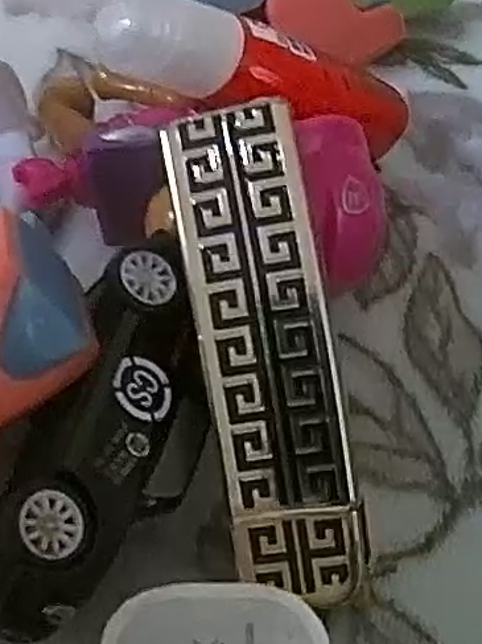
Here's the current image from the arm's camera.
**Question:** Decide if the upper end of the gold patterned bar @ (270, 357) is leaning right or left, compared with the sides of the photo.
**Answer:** left

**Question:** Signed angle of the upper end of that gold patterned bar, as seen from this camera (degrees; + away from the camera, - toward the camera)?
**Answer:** 3

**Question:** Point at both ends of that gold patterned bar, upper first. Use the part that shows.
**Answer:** (222, 108) and (310, 611)

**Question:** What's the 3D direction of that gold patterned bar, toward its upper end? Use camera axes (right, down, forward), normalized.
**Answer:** x=-0.17, y=-0.98, z=0.09

